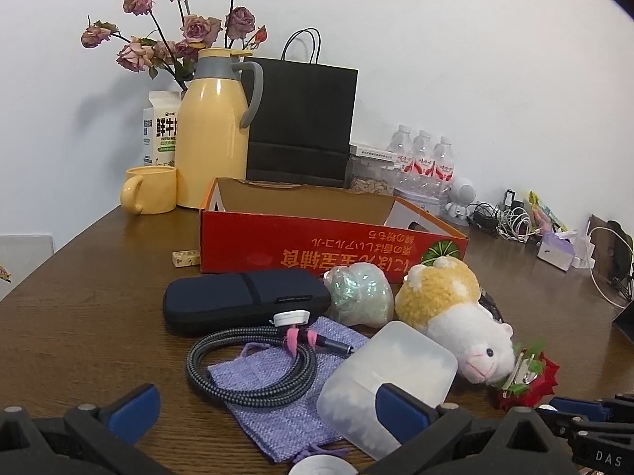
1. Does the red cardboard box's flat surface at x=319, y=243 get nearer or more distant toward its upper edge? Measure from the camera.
Nearer
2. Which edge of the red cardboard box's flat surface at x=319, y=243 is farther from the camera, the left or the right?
The right edge
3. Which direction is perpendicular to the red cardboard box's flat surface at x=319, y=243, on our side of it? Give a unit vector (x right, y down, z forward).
x=0.21, y=0.38, z=-0.90
